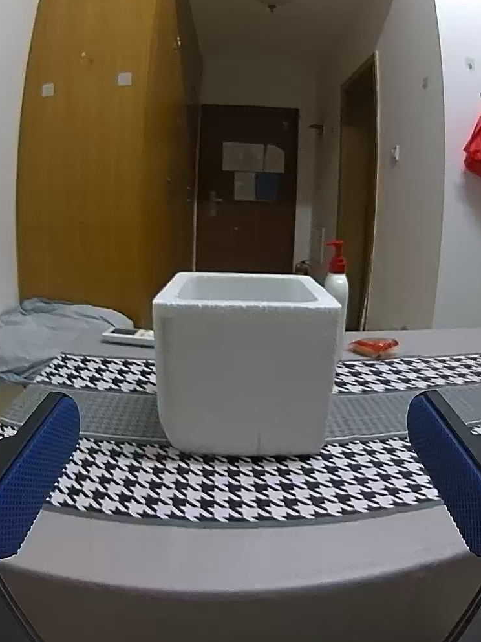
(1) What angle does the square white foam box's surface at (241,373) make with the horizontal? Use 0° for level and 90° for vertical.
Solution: 88 degrees
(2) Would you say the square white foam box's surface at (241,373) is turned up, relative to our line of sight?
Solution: no
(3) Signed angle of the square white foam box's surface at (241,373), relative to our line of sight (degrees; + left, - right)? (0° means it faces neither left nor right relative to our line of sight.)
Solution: -2
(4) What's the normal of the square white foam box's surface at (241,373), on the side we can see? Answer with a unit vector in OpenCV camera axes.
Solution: x=0.02, y=0.27, z=-0.96
